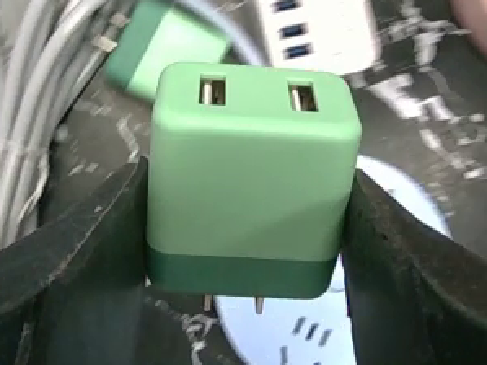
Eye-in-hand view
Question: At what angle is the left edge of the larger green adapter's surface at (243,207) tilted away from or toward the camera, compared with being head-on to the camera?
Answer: 3 degrees toward the camera

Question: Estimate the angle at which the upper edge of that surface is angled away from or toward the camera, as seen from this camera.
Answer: 39 degrees toward the camera

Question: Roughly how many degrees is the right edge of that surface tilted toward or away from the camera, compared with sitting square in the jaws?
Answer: 3 degrees away from the camera

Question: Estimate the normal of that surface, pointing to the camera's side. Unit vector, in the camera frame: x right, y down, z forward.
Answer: x=0.03, y=0.60, z=-0.80

